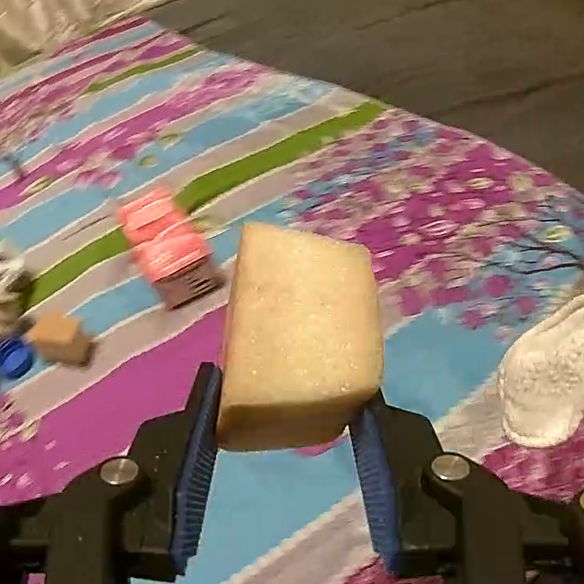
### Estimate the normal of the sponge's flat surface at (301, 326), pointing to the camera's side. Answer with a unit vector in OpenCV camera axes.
[0.13, -0.47, -0.87]

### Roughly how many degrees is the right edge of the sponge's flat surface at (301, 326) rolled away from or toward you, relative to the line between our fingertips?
6° away

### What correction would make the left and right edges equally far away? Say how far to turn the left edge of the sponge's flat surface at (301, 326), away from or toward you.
turn it 9° away from me

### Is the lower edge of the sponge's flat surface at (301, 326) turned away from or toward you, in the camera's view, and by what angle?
25° toward

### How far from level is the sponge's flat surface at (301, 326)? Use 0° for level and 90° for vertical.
20°

